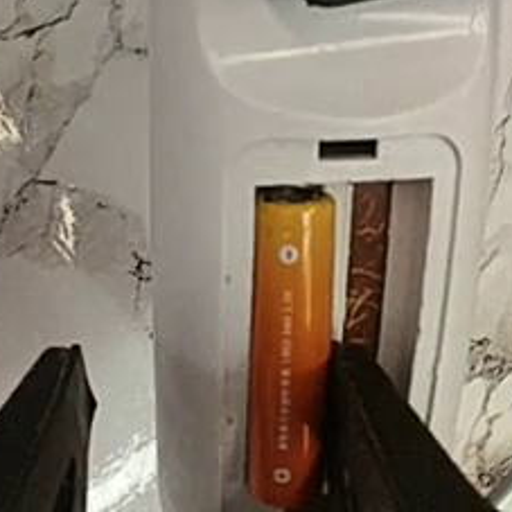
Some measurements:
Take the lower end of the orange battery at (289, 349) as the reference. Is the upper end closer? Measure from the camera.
Yes.

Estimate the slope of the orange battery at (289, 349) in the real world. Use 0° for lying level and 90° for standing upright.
15 degrees.

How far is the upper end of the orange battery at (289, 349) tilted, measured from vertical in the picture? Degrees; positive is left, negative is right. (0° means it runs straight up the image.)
-2

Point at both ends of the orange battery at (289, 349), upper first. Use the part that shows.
(294, 188) and (281, 510)

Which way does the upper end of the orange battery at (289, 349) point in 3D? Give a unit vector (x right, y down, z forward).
[0.01, -0.93, -0.36]

